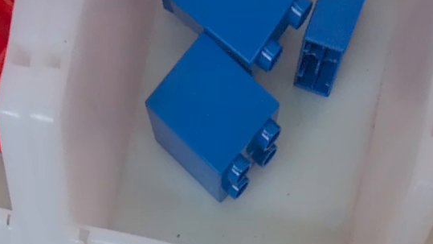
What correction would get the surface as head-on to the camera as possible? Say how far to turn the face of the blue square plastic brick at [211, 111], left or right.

Turn it right by 3°.

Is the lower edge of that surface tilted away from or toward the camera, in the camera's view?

Toward.

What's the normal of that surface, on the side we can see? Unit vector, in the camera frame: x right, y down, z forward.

(-0.04, -0.40, -0.92)

